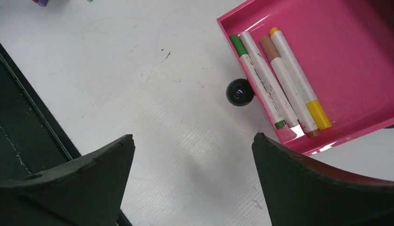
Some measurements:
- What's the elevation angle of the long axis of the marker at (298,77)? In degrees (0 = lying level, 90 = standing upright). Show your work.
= Ends: upper (272,28); lower (325,128)
Axis, lower to upper (right, down, forward): x=-0.35, y=-0.91, z=0.24
Up: x=-0.10, y=-0.22, z=-0.97
Result: 0 deg.
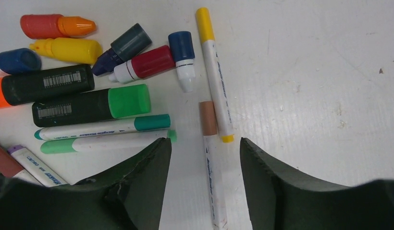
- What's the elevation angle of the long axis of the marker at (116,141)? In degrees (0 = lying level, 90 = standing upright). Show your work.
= Ends: right (176,134); left (40,150)
Axis, left to right (right, down, forward): x=0.99, y=-0.12, z=-0.04
Up: x=-0.06, y=-0.02, z=-1.00
Result: 1 deg.
